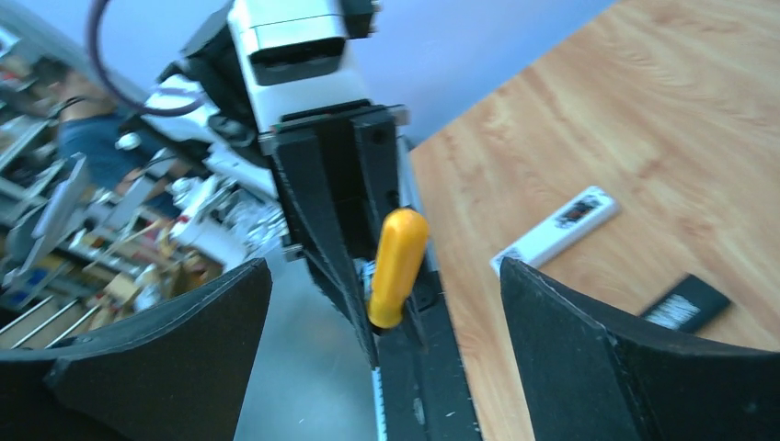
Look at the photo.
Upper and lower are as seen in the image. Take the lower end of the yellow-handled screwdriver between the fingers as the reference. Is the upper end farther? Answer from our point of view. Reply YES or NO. NO
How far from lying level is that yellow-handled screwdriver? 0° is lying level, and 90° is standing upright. 42°
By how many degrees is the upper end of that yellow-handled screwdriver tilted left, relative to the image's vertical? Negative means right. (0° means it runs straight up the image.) -15
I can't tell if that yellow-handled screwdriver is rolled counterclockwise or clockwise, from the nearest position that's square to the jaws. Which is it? clockwise
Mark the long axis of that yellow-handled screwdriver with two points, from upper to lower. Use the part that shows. column 412, row 209 and column 380, row 328
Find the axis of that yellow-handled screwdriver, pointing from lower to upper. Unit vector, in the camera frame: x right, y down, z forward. (0.16, -0.71, -0.68)
